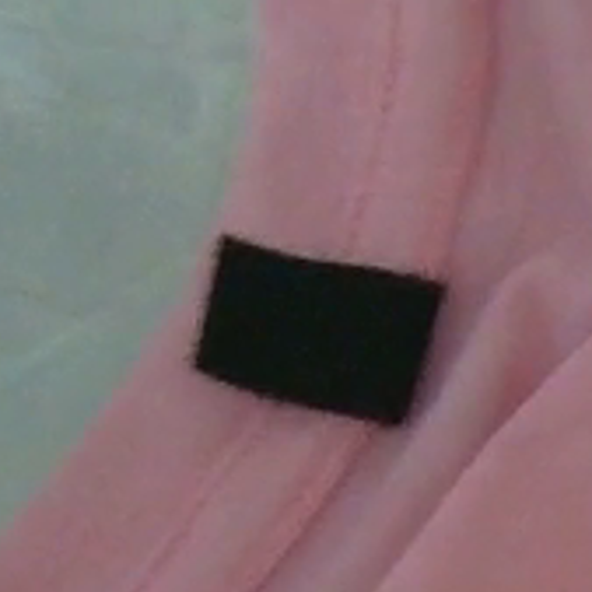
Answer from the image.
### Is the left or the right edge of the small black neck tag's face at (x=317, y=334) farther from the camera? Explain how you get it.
Normal (right, down, forward): [-0.30, -0.26, -0.92]
Result: The left edge.

